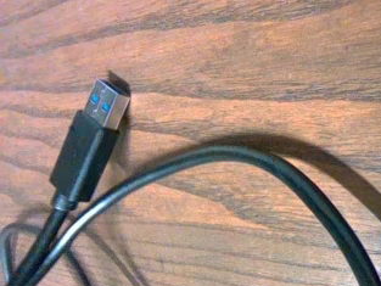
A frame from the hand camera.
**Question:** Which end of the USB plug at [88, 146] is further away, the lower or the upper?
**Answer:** Lower.

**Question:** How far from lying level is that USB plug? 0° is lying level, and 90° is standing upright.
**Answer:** 12°.

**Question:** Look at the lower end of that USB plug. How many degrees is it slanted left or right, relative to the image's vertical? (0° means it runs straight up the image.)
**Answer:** Left by 21°.

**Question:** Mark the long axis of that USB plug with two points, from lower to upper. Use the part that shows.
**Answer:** [63, 210] and [112, 84]

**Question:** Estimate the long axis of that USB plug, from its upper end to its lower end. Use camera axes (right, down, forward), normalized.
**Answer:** x=-0.39, y=0.81, z=0.43

